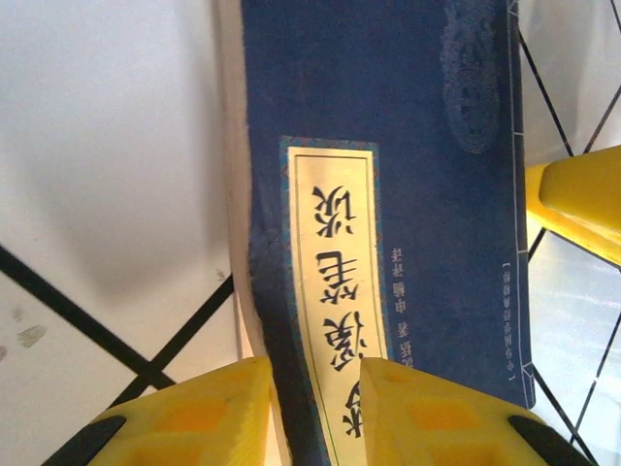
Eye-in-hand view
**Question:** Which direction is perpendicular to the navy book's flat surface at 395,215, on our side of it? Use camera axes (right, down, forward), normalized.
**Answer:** [0.53, -0.01, -0.85]

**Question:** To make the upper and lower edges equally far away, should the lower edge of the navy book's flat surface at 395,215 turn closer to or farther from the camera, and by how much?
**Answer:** turn it farther from the camera by 3°

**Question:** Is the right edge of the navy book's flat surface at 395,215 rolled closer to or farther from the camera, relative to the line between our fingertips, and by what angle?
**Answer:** farther by 32°

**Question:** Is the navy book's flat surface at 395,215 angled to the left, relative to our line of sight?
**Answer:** no

